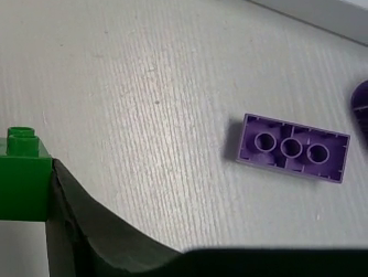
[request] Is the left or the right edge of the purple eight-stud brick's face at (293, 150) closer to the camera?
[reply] The left edge
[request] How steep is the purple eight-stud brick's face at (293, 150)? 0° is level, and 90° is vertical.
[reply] 3 degrees
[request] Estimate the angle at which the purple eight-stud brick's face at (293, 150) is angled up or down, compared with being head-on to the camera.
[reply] Up by 5 degrees
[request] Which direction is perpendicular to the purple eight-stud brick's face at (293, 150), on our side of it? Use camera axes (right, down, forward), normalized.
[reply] (0.17, -0.10, -0.98)
